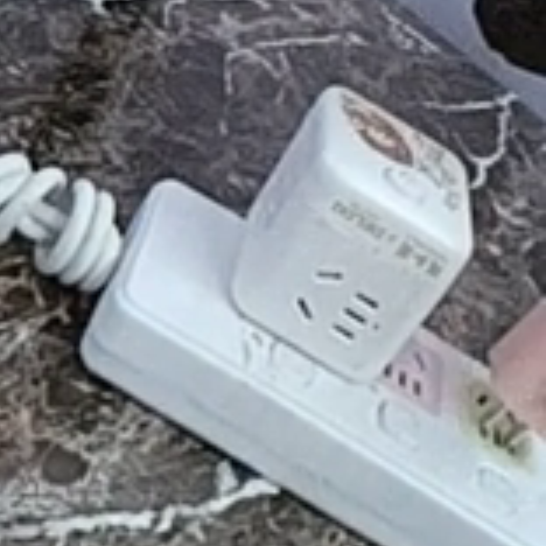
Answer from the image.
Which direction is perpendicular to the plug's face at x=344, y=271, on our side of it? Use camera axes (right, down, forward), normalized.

x=-0.10, y=0.54, z=-0.83

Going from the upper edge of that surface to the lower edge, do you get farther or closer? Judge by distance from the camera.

farther

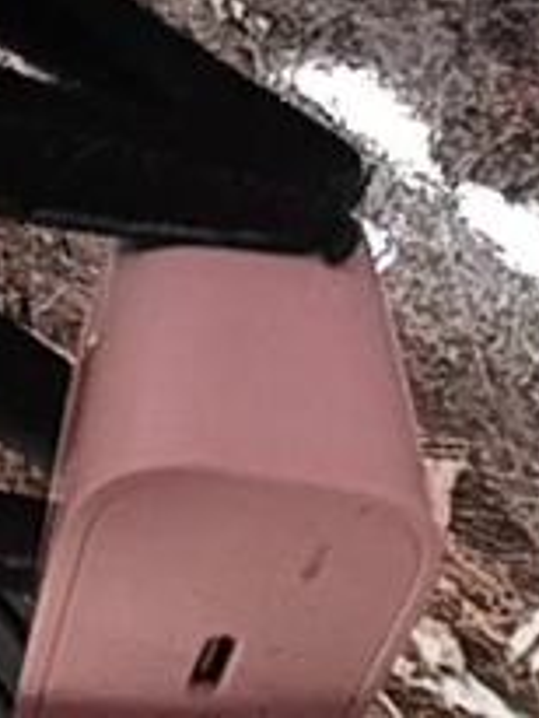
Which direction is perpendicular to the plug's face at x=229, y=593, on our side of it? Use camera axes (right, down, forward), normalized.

x=0.05, y=0.60, z=-0.80

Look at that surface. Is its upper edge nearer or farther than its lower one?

nearer

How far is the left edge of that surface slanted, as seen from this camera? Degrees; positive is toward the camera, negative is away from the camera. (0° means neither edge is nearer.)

2

